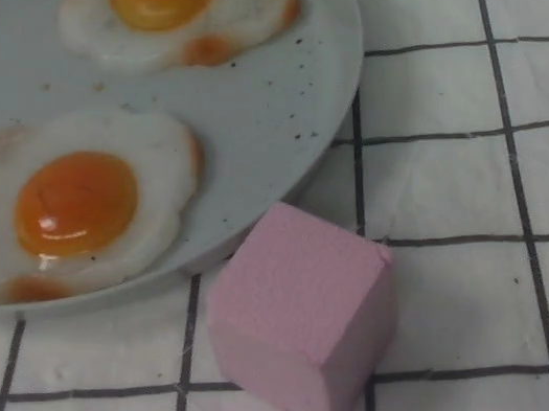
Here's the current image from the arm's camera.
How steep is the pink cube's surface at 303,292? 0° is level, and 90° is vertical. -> 2°
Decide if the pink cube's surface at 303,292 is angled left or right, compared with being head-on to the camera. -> left
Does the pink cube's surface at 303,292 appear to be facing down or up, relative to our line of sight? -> up
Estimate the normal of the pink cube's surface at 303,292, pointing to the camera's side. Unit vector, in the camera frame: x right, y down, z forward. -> (-0.15, -0.59, -0.79)
